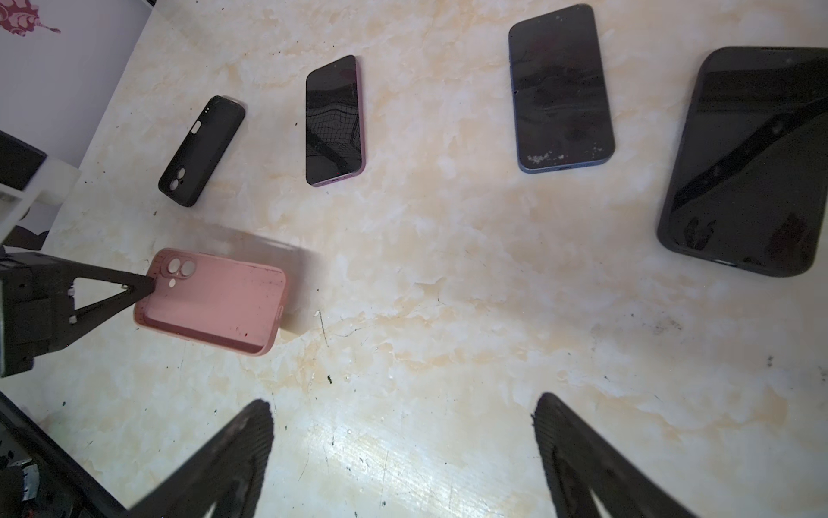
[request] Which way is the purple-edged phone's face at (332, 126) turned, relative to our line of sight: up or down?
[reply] up
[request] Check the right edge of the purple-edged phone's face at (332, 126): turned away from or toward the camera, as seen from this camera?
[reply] toward the camera
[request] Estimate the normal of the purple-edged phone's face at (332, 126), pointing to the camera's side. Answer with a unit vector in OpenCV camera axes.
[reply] [-0.30, -0.20, -0.93]
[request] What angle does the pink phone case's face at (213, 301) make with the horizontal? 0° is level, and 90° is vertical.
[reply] 10°
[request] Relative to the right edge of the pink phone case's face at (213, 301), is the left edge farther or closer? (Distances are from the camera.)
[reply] farther
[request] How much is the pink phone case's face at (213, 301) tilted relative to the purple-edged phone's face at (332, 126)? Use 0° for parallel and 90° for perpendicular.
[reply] 11°
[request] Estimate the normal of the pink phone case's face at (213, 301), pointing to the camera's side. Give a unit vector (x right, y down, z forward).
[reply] [-0.13, -0.25, -0.96]
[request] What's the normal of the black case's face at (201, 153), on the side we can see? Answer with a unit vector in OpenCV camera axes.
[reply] [-0.31, -0.21, -0.93]
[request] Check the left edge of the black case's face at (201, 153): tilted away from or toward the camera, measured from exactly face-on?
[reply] away from the camera
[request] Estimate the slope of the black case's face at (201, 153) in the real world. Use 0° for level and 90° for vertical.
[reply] 1°
